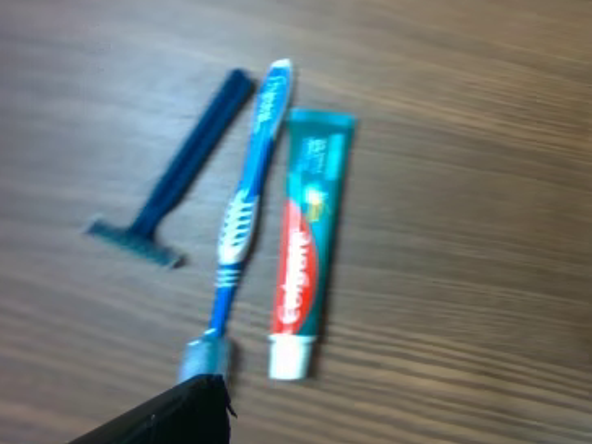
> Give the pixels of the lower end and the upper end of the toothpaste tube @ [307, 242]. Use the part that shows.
[288, 379] and [325, 111]
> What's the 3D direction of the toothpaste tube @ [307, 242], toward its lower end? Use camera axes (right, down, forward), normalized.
x=-0.13, y=0.98, z=-0.15
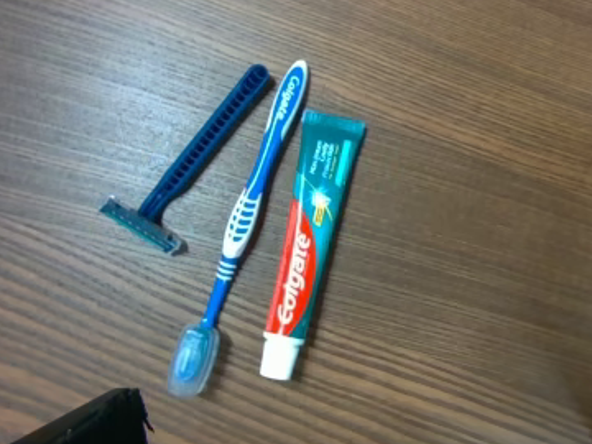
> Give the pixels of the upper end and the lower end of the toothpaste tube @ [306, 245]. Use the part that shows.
[335, 115] and [276, 379]
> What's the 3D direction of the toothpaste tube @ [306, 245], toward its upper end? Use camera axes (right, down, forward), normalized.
x=0.22, y=-0.96, z=0.16
